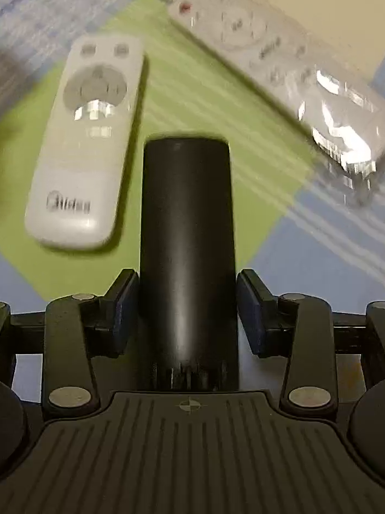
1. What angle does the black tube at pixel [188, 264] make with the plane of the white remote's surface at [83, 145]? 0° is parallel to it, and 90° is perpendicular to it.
0°.
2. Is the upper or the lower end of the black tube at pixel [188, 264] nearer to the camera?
Lower.
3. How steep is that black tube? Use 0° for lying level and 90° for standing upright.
1°.
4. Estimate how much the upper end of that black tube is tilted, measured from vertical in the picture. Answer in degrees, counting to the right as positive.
-3
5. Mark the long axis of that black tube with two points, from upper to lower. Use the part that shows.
[181, 136] and [195, 392]
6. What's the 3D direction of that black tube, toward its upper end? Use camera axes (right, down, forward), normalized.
x=-0.06, y=-0.97, z=0.22
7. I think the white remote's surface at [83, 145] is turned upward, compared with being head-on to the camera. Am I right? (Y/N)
Y
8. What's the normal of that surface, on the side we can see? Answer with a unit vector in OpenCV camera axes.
x=0.02, y=-0.22, z=-0.98
